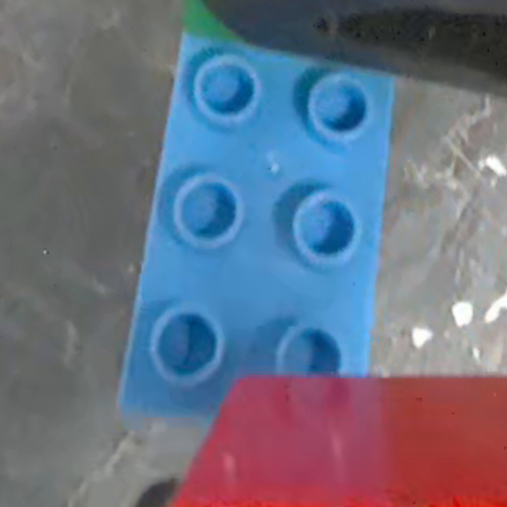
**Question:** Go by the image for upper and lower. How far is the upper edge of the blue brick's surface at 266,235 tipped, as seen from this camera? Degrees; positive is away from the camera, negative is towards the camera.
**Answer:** 9

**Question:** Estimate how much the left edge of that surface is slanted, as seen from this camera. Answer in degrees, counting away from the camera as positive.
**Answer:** -1

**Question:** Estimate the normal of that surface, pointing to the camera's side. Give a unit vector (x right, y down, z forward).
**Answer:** (0.01, -0.13, -0.99)

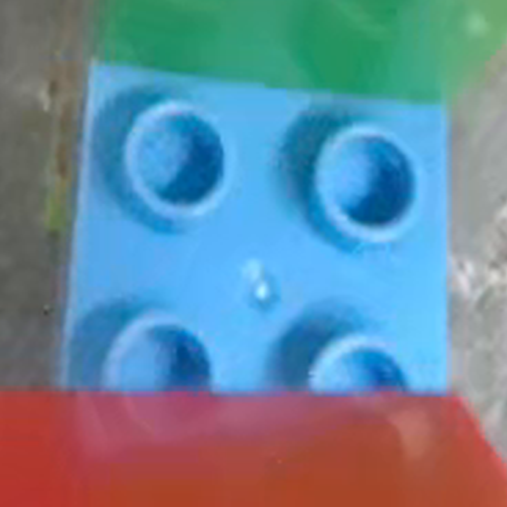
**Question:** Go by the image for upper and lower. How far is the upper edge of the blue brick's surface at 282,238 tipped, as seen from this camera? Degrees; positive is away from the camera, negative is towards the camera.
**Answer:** 10

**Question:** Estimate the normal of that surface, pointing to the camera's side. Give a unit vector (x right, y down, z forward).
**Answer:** (-0.03, -0.17, -0.98)

